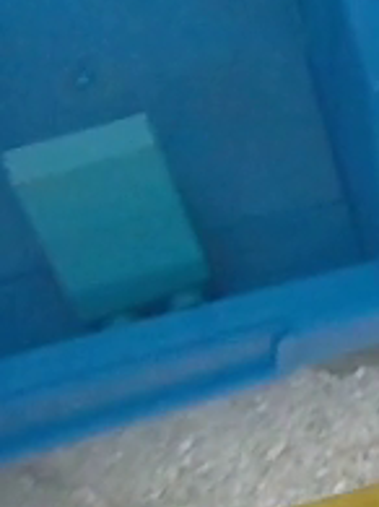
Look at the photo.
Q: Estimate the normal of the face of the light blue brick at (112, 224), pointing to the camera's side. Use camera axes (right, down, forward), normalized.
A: [0.17, 0.41, -0.90]
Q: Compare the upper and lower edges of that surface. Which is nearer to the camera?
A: The upper edge
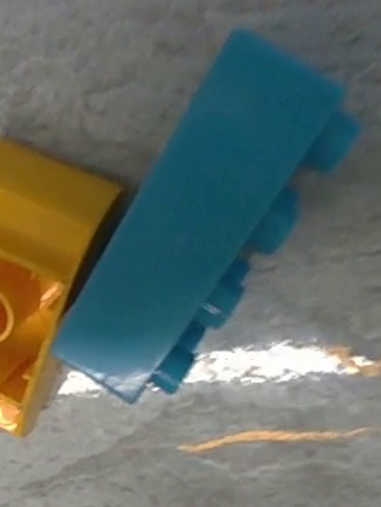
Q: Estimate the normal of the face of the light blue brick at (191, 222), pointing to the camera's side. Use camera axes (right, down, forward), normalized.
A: [-0.14, 0.23, -0.96]
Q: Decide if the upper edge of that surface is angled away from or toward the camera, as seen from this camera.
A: Toward the camera
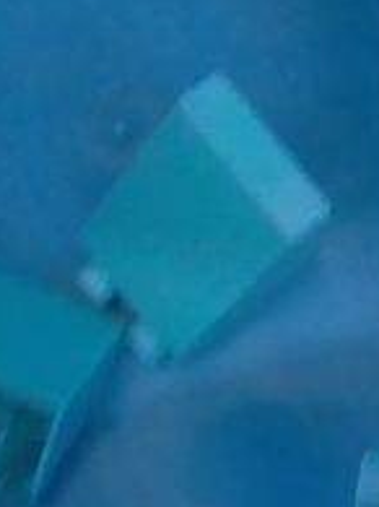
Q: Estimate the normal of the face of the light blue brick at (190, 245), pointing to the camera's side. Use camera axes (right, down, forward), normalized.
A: [-0.64, 0.33, -0.70]
